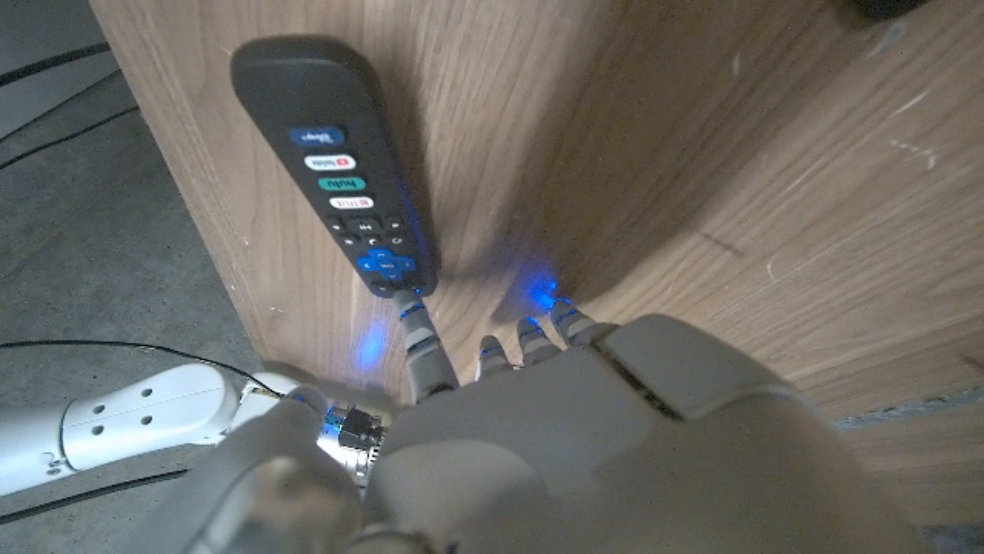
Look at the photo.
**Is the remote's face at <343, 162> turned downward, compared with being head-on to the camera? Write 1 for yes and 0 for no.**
1

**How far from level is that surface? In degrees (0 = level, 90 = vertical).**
12 degrees

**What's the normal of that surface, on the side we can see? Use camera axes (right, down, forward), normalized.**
[0.01, 0.81, -0.59]

